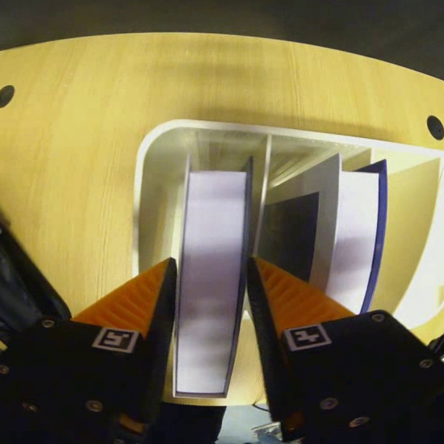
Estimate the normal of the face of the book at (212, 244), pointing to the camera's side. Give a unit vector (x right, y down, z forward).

(0.02, 0.09, -1.00)

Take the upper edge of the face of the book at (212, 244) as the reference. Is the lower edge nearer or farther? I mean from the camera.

Farther.

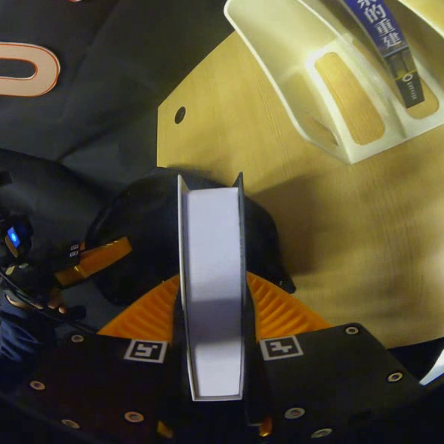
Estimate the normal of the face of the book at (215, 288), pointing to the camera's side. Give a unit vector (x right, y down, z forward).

(0.02, -0.19, -0.98)

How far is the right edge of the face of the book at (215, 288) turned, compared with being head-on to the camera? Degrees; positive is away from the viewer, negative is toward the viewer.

0

